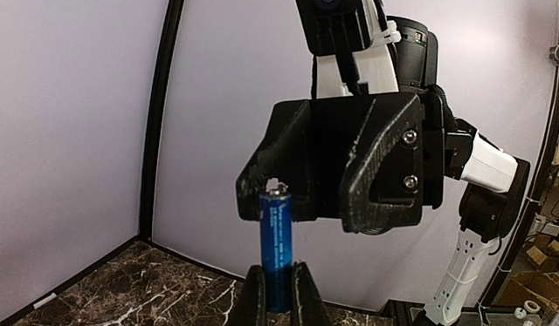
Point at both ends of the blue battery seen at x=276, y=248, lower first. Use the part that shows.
x=278, y=312 and x=274, y=184
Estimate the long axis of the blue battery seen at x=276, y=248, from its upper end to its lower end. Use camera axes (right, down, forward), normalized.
x=0.03, y=1.00, z=0.02
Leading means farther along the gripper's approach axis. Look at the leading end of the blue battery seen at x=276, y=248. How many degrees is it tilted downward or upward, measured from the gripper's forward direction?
up by 59°
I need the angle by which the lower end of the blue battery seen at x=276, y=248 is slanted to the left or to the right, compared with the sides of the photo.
right by 1°
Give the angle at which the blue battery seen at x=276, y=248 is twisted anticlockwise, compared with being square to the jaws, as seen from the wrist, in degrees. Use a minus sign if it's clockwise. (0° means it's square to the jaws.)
1
